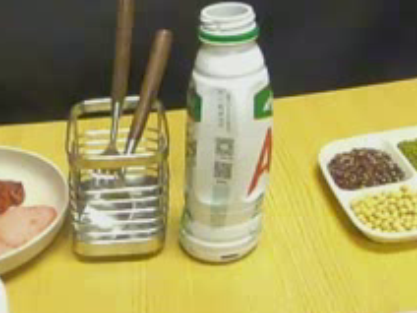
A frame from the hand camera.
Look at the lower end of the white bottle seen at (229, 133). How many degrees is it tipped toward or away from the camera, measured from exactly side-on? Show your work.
Ends: lower (218, 263); upper (225, 2)
Axis, upper to lower (right, down, forward): (-0.01, 0.91, 0.41)
Result: 23 degrees away
